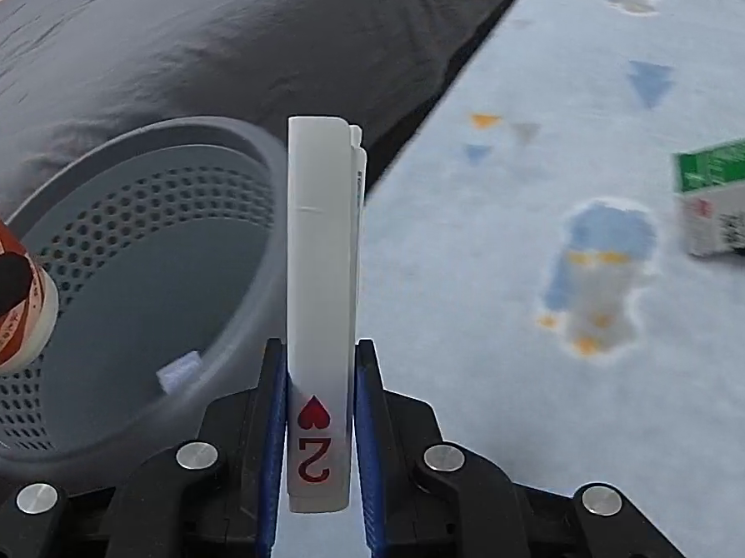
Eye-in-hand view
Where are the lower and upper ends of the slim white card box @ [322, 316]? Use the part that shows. [319, 514] and [326, 117]
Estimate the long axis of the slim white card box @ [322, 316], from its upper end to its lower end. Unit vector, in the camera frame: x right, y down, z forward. [-0.03, 0.99, 0.13]
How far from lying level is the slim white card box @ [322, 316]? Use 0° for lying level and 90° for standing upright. 42 deg
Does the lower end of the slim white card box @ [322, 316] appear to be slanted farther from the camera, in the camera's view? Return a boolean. True
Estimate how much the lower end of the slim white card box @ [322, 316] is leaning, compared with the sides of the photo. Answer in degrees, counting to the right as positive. -1
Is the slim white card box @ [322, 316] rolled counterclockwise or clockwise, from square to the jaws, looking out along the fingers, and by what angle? Clockwise by 1 deg
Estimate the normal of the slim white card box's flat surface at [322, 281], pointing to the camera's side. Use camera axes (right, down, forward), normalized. [0.16, 0.12, -0.98]
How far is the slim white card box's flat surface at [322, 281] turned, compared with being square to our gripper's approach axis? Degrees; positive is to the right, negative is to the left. 3
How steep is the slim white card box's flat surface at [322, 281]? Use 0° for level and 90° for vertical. 47 deg
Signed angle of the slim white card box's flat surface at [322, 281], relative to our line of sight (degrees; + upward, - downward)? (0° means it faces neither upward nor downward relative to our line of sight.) -7
